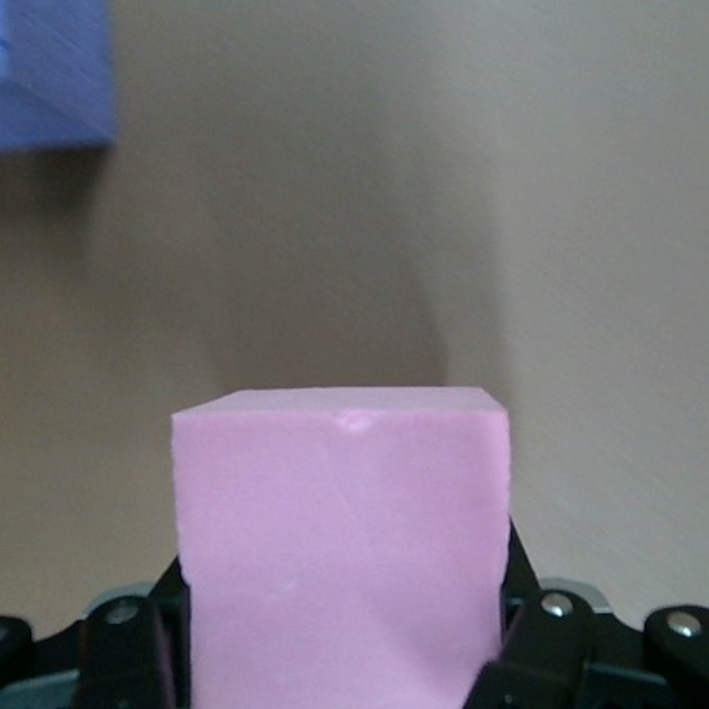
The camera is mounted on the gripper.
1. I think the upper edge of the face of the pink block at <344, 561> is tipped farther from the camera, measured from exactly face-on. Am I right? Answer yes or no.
No.
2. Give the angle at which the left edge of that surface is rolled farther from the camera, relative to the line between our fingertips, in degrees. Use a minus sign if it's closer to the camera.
1
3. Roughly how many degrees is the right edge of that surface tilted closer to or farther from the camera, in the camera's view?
5° closer.
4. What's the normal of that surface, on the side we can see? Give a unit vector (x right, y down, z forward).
(-0.08, 0.10, -0.99)
